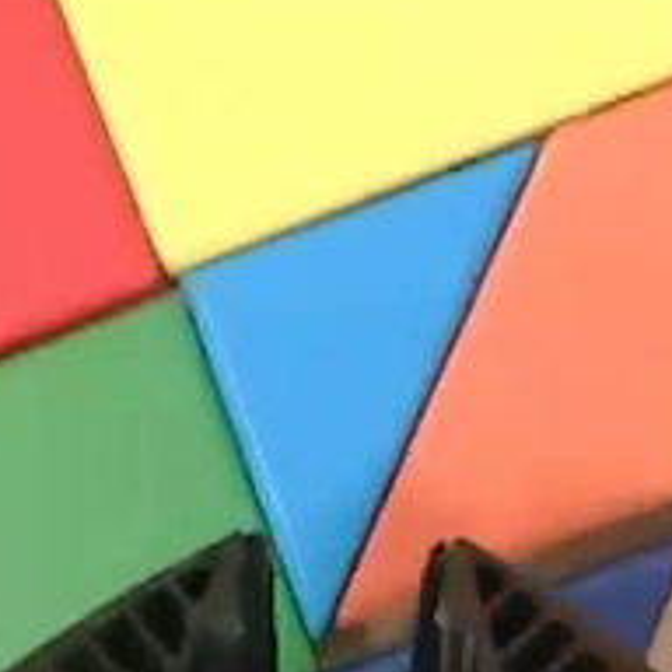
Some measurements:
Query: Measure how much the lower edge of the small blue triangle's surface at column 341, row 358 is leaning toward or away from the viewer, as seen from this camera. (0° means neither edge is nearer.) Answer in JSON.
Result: {"direction": "toward", "degrees": 4}
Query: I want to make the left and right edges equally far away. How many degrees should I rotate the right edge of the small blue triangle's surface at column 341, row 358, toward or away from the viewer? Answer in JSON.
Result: {"turn": "toward", "degrees": 1}
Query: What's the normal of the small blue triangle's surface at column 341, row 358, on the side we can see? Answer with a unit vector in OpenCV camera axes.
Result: [0.02, -0.08, -1.00]
